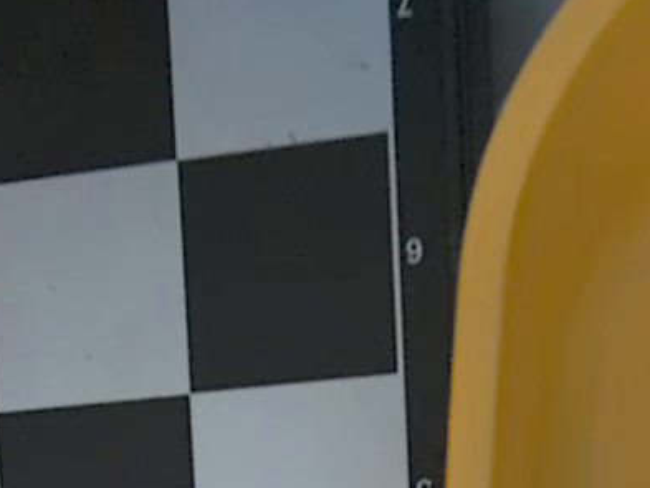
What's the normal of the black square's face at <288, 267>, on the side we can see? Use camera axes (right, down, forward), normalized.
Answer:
(-0.19, -0.28, -0.94)
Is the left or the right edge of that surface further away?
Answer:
left
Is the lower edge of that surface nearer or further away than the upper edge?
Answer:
nearer
